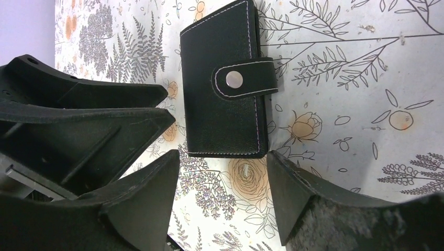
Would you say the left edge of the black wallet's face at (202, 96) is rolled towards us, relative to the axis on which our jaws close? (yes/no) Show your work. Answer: Normal (right, down, forward): (-0.66, 0.04, -0.75)
Line between the fingertips: (1.00, -0.01, -0.02)
Result: No
